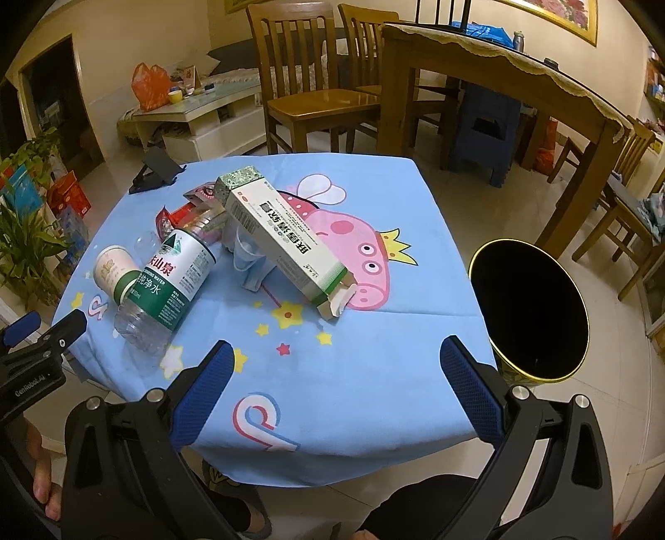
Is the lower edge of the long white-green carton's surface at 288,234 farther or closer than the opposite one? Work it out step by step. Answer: Normal (right, down, forward): x=0.57, y=-0.46, z=-0.68
Result: closer
